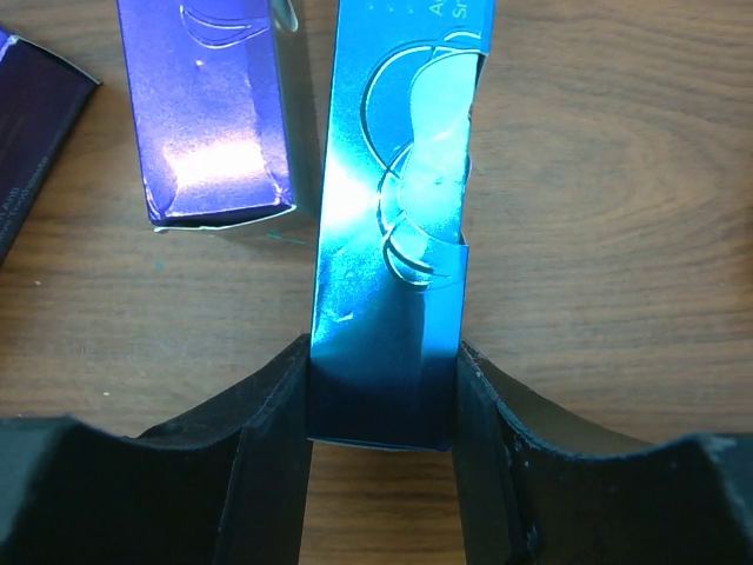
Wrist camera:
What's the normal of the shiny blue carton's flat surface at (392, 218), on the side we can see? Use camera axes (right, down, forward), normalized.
x=-0.06, y=-0.02, z=-1.00

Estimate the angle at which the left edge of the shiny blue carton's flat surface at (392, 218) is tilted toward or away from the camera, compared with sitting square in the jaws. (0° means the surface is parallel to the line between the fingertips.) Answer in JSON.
{"direction": "away", "degrees": 2}

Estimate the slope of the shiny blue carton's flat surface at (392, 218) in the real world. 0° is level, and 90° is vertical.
4°

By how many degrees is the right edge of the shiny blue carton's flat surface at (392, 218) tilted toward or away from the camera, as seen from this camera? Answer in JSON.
{"direction": "toward", "degrees": 1}

